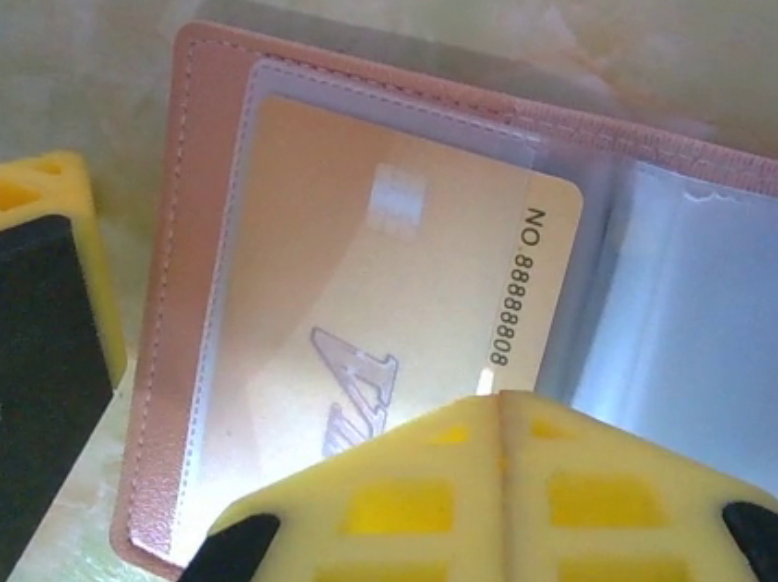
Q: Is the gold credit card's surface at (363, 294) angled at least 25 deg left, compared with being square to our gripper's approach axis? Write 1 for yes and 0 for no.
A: 0
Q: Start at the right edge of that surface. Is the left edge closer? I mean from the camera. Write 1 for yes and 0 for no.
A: 0
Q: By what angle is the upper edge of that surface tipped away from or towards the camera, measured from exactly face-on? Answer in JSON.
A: {"direction": "towards", "degrees": 20}
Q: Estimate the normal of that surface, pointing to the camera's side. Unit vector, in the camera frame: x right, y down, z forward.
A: [-0.41, 0.31, -0.86]
